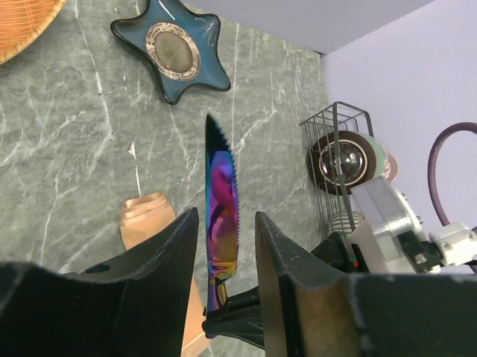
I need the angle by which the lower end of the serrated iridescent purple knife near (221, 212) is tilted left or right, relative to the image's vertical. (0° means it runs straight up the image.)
0 degrees
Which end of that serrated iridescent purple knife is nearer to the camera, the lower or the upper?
the upper end
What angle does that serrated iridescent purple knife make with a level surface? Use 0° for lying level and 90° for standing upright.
35 degrees
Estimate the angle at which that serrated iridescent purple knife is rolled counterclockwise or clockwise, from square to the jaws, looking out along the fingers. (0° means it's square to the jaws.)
clockwise by 1 degree
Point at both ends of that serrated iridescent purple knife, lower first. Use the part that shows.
(222, 315) and (220, 115)
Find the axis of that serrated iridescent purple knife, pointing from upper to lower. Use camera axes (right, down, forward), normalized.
x=-0.03, y=0.81, z=0.58
